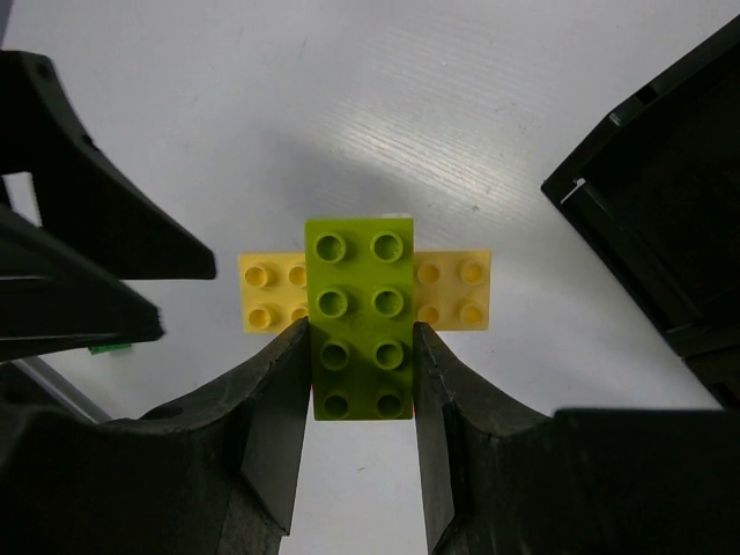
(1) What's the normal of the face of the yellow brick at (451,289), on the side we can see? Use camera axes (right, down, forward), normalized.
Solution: [0.10, 0.14, -0.99]
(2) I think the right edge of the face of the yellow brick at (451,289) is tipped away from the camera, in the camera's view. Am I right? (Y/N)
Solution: Y
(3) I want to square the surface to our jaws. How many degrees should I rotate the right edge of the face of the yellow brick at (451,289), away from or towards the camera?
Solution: turn it 7° towards the camera
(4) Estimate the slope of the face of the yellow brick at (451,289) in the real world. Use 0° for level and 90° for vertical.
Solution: 29°
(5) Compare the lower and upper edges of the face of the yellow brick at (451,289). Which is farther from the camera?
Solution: lower
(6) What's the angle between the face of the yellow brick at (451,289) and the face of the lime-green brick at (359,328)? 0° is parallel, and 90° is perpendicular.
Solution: 5°
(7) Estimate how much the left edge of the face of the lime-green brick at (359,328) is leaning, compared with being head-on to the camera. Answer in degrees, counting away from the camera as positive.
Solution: 0
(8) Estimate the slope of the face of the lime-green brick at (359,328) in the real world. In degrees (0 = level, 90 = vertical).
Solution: 25°
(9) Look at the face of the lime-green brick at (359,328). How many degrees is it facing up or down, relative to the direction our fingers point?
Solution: 42° up
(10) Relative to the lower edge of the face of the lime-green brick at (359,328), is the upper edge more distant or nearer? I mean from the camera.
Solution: nearer
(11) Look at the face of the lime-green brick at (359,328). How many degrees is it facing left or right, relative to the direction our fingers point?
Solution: 4° right
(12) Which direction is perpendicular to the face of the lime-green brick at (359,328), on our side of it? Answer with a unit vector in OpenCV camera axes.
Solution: [0.02, 0.15, -0.99]
